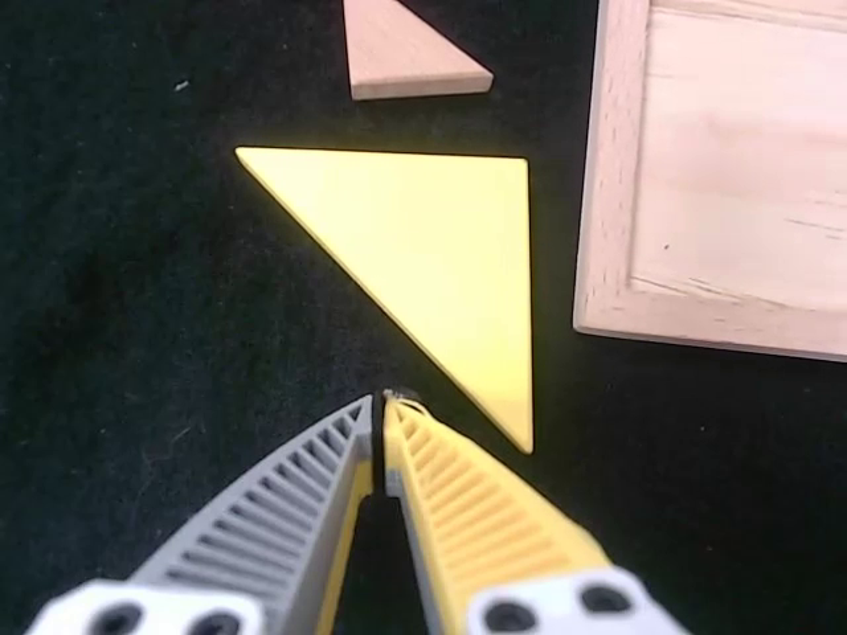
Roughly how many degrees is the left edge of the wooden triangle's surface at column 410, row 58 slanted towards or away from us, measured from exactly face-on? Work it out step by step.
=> Normal (right, down, forward): (0.05, -0.18, -0.98)
Result: towards by 2 deg
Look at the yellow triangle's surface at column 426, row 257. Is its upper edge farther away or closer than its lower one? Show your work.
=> Normal (right, down, forward): (0.03, -0.11, -0.99)
Result: farther away
